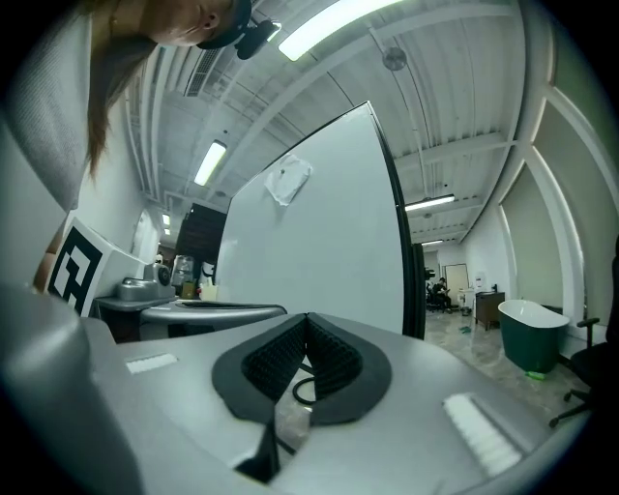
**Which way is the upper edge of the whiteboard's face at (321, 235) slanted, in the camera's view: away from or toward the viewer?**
Away.

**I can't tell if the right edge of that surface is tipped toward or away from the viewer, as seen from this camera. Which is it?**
Toward.

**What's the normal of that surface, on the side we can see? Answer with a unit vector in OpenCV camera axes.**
(-0.66, -0.21, -0.72)

